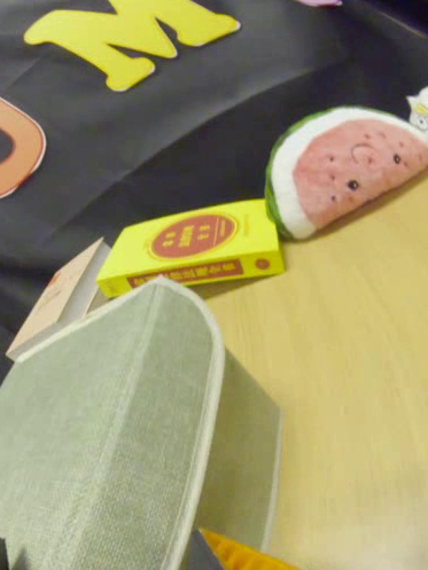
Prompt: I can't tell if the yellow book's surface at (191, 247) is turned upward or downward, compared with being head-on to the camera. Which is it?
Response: up

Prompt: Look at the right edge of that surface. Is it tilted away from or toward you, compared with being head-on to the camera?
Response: toward

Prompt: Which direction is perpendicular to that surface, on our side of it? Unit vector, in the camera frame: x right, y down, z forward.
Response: (-0.28, -0.73, -0.62)

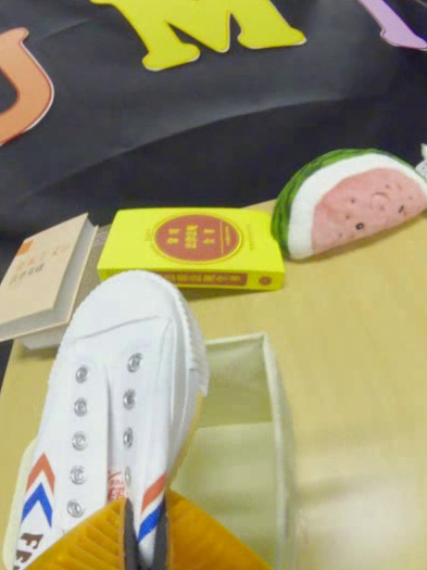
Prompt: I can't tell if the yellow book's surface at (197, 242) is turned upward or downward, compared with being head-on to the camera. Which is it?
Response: up

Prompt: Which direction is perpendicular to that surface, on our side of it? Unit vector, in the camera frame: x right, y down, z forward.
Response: (0.05, -0.67, -0.74)

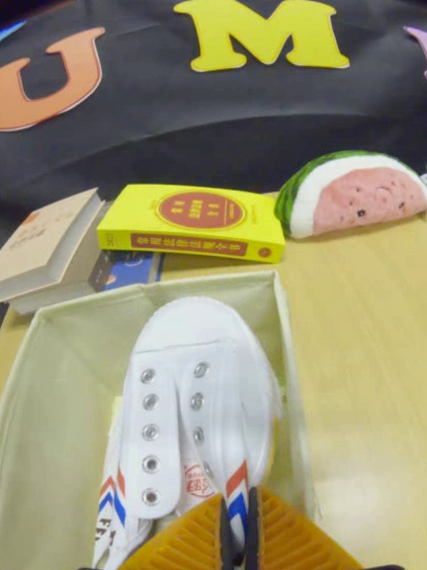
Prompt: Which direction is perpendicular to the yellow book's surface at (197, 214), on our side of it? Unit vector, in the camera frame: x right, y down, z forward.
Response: (0.13, -0.67, -0.73)

